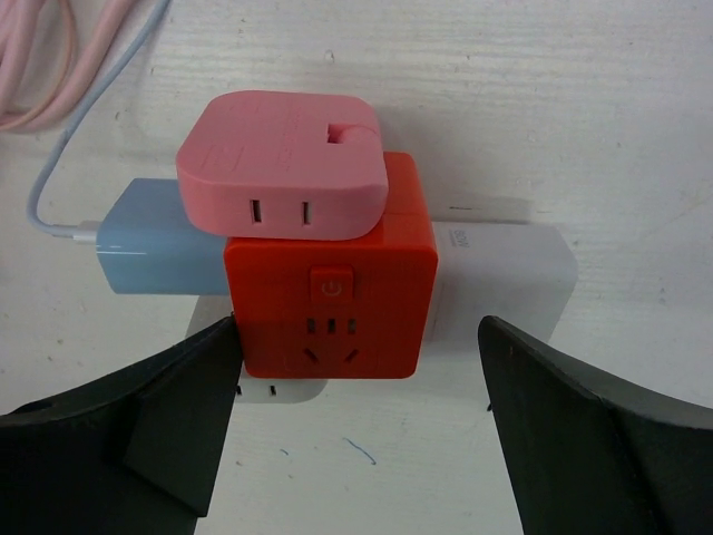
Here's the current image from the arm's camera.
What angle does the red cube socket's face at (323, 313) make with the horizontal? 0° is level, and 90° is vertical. 20 deg.
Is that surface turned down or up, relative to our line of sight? Down.
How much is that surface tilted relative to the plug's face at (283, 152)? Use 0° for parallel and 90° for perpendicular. 85 deg.
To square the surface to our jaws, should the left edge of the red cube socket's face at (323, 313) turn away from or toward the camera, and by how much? Turn it away from the camera by 1 deg.
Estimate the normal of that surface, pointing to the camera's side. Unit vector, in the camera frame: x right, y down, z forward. [0.00, 0.62, -0.79]
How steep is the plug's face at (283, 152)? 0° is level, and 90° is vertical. 68 deg.
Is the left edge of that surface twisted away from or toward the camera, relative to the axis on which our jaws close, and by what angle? Toward by 4 deg.
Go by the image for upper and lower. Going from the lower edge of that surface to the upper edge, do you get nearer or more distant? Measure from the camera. More distant.
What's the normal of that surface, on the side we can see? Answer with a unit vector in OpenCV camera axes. [0.05, -0.74, -0.68]
